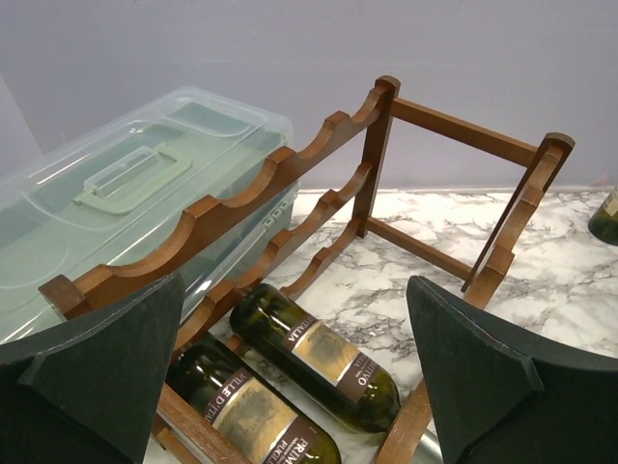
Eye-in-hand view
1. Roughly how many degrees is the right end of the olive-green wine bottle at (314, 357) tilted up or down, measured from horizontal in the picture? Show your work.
Ends: right (393, 421); left (242, 298)
Result: down by 39 degrees
